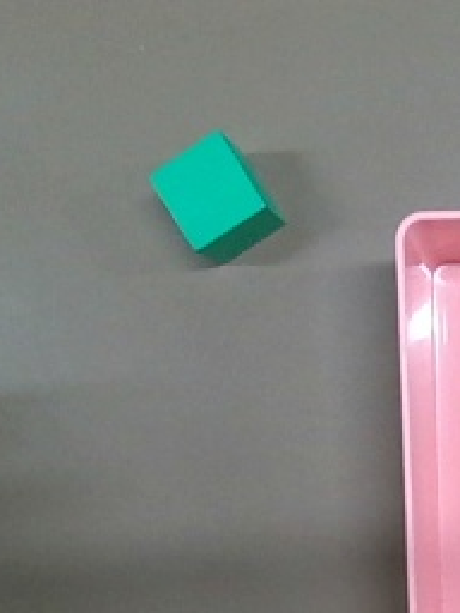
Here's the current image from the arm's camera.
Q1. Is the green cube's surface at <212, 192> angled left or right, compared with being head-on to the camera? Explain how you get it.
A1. Normal (right, down, forward): [-0.28, -0.06, -0.96]
Result: left

